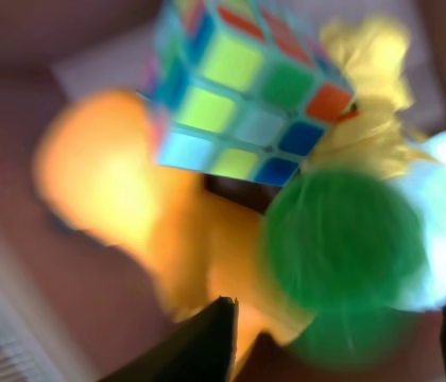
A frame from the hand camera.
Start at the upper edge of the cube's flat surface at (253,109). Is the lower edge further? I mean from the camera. yes
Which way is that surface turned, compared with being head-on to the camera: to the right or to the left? right
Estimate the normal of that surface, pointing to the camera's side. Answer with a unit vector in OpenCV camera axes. x=0.20, y=0.71, z=-0.68
